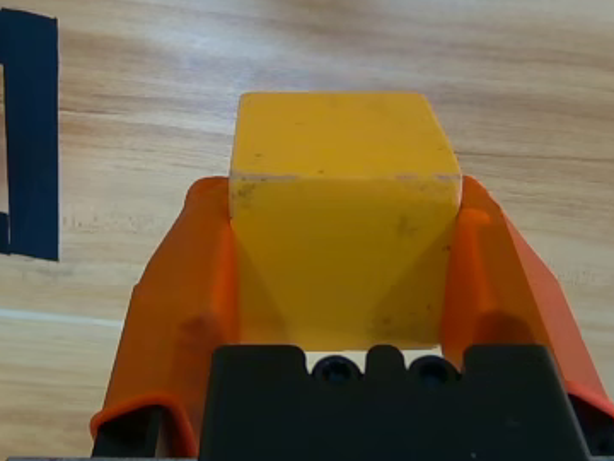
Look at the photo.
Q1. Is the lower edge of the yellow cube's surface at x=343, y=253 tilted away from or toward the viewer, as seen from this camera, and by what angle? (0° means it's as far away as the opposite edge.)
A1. Away from the viewer by 35 degrees

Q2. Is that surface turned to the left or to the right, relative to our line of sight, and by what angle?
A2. To the right by 4 degrees

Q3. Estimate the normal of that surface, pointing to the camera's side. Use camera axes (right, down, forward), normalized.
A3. [0.02, 0.54, -0.84]

